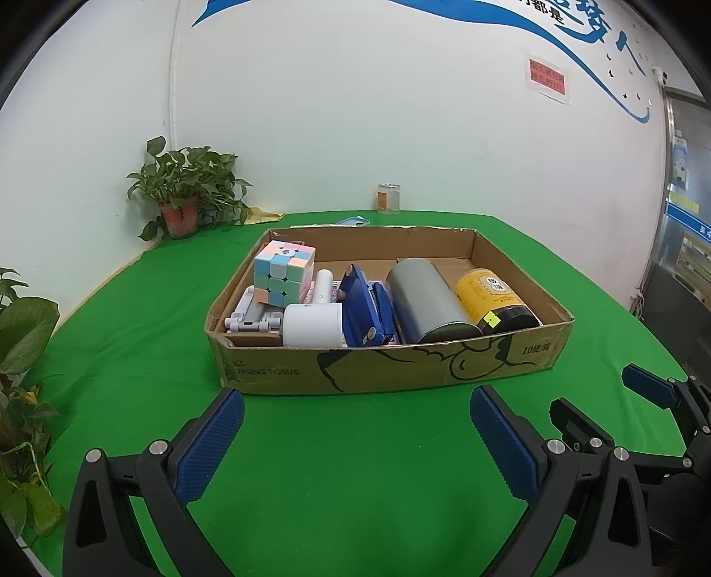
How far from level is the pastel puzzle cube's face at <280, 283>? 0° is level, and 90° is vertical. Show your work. Normal (right, down, forward): (-0.08, 0.47, -0.88)
Up: (-0.01, -0.88, -0.48)
Result: 89°
